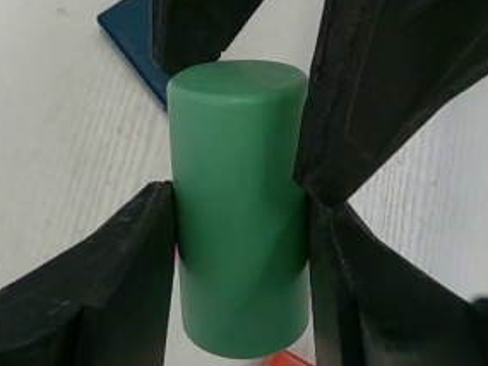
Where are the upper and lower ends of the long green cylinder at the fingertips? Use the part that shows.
230,62 and 245,358
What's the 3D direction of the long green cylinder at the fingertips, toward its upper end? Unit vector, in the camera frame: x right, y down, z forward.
[-0.04, -0.91, -0.42]
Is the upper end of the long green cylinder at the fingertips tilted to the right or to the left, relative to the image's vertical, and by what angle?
3° left
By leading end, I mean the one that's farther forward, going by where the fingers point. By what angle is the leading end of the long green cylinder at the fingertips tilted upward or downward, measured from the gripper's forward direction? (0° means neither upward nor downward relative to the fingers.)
62° up
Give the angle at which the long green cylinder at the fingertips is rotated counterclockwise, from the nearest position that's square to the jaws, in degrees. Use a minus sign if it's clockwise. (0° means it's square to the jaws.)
2
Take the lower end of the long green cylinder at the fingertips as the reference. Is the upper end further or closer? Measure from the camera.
Closer
